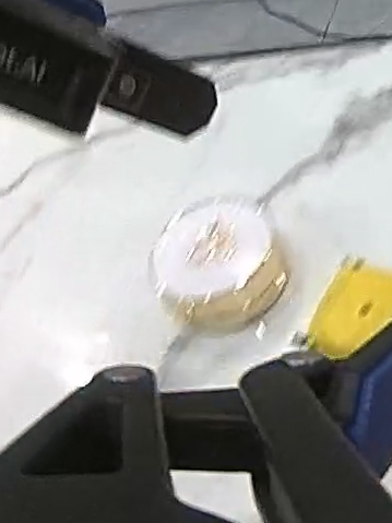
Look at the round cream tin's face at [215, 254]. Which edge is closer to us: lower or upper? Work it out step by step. Normal (right, down, forward): (-0.38, -0.65, -0.67)
Result: lower
